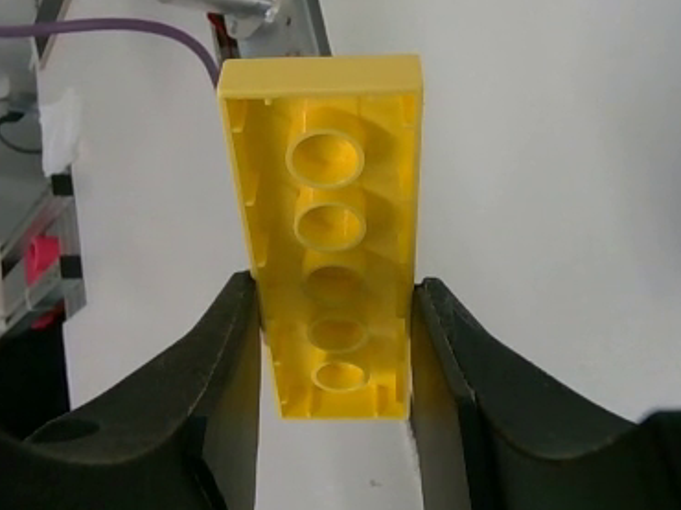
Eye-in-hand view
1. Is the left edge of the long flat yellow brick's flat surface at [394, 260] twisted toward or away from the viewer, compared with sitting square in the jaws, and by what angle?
away by 3°
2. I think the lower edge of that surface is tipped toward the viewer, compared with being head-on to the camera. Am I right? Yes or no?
no
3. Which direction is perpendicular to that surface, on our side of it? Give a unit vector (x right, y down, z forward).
(-0.06, 0.69, -0.72)
